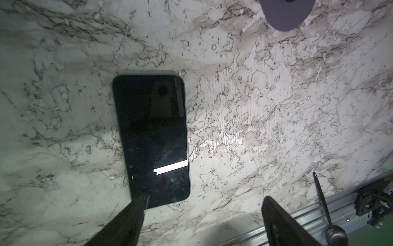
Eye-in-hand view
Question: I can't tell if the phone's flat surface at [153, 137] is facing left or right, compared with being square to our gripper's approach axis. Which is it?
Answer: right

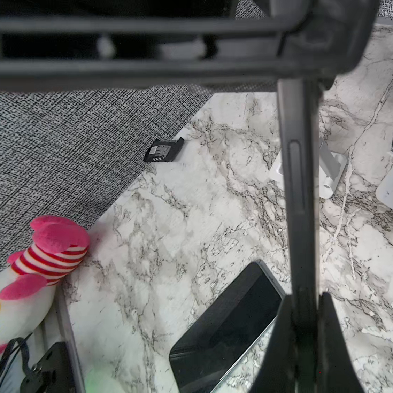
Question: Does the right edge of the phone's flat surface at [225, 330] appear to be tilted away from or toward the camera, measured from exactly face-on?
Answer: toward the camera

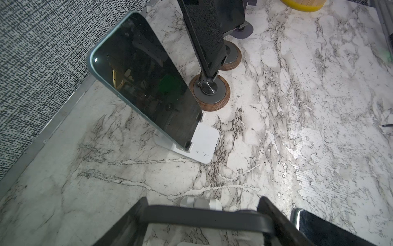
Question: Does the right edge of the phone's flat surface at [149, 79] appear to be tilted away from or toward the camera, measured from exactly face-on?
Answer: away from the camera

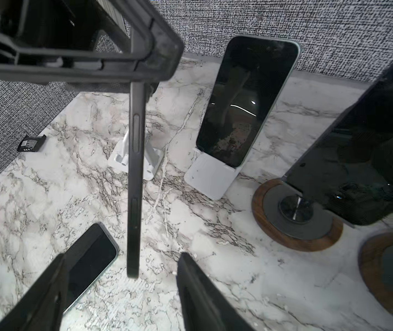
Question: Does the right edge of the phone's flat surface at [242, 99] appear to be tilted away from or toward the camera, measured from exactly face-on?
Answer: toward the camera

